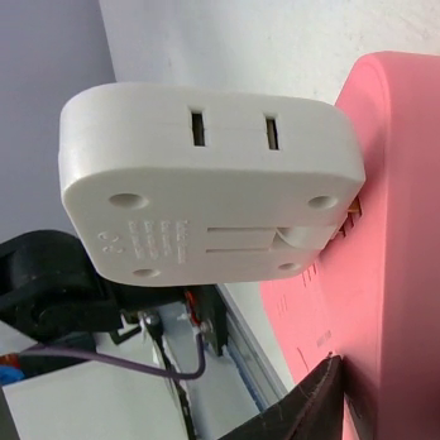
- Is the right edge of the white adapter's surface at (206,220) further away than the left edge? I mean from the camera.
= Yes.
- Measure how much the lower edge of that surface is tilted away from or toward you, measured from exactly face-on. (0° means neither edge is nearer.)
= Away by 63 degrees.
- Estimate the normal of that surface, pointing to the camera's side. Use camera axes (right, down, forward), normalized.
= (0.08, 0.89, -0.45)
